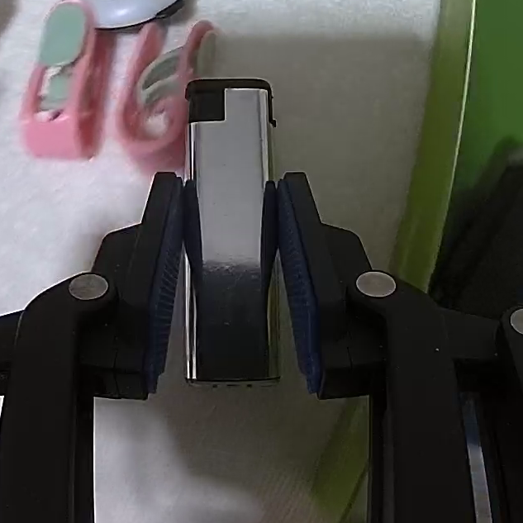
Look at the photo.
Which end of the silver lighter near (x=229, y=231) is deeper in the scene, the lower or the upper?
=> Upper
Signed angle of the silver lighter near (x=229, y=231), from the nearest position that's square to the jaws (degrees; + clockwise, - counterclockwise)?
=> 1
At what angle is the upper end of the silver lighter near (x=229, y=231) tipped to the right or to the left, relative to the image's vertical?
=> 0°
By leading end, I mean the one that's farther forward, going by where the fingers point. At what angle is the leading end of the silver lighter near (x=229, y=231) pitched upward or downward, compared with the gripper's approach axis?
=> 47° up
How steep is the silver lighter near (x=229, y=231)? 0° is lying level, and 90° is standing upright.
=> 4°
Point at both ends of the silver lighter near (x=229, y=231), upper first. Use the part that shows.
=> (x=230, y=78) and (x=227, y=383)
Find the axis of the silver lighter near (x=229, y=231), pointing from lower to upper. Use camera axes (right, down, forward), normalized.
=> [-0.01, -1.00, 0.10]
